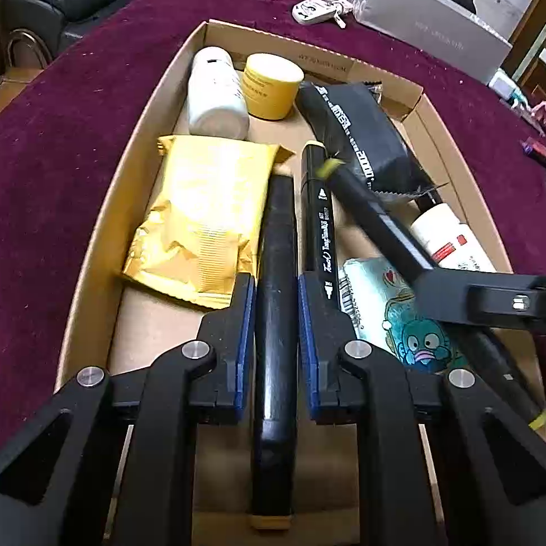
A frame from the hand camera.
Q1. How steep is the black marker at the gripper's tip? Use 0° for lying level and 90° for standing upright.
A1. 1°.

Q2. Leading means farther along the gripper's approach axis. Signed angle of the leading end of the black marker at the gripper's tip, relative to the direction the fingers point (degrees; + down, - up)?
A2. -32

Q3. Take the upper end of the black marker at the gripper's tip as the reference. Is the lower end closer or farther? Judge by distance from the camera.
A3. Closer.

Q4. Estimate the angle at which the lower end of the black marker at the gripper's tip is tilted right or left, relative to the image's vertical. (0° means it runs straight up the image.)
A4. 2° left.

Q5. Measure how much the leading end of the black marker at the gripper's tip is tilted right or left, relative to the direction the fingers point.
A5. 2° right.

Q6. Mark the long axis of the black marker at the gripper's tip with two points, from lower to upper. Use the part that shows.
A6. (270, 532) and (280, 172)

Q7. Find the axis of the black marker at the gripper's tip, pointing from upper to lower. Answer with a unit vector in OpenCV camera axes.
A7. x=-0.03, y=0.87, z=-0.50

